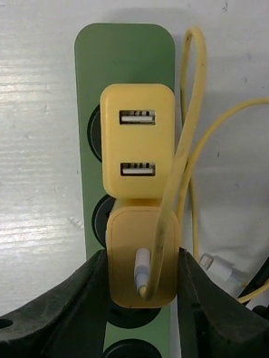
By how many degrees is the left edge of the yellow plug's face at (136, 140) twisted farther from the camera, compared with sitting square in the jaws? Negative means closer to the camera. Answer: -1
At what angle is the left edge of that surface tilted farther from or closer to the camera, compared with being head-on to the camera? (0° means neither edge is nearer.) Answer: farther by 3°
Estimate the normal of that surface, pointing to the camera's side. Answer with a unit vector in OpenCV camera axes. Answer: (-0.05, 0.19, -0.98)
